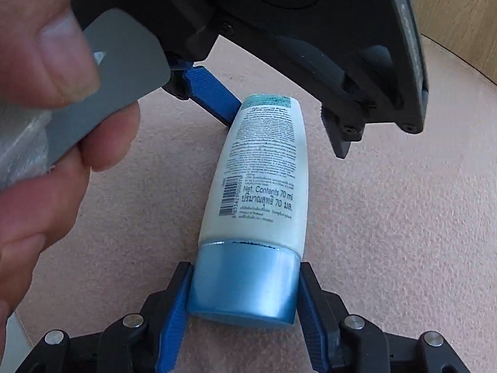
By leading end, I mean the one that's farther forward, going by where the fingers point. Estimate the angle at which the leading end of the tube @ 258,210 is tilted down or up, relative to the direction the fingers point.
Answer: 41 degrees up.
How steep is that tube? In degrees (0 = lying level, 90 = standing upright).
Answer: 2 degrees.
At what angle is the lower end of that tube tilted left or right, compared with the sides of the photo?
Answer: 9 degrees left.
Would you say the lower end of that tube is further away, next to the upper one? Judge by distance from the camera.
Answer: Nope.
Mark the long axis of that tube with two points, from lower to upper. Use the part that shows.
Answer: 239,325 and 275,95
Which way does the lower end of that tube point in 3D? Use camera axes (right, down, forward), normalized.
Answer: [-0.15, 0.79, -0.59]
